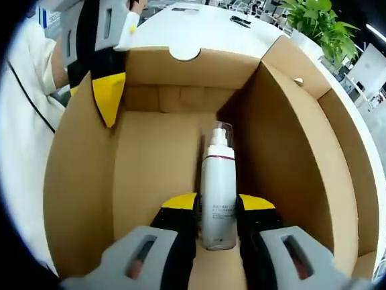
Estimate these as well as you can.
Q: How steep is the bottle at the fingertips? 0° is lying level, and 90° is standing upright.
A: 1 deg
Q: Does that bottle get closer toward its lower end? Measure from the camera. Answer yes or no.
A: yes
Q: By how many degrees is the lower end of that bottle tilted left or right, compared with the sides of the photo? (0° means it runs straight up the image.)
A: left by 2 deg
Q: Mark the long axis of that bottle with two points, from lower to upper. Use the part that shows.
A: (215, 250) and (220, 121)
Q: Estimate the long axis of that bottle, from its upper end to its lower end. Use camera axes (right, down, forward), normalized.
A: (-0.13, 0.87, -0.48)
